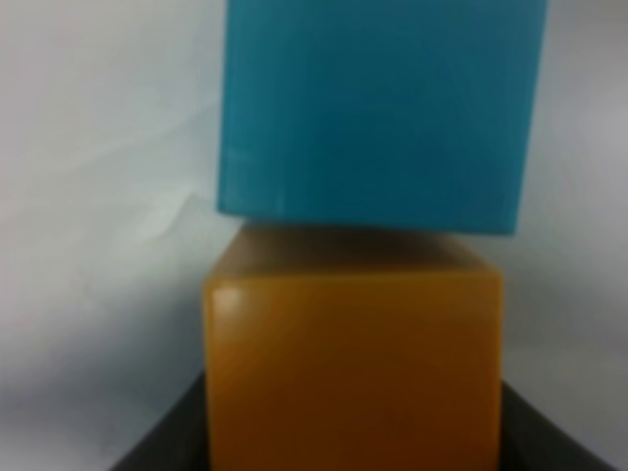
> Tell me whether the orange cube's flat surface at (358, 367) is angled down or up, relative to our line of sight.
Down
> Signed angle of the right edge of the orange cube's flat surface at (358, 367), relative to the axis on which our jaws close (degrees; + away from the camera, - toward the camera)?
2
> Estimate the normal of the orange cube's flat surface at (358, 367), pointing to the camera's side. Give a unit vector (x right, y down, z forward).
x=0.04, y=0.19, z=-0.98
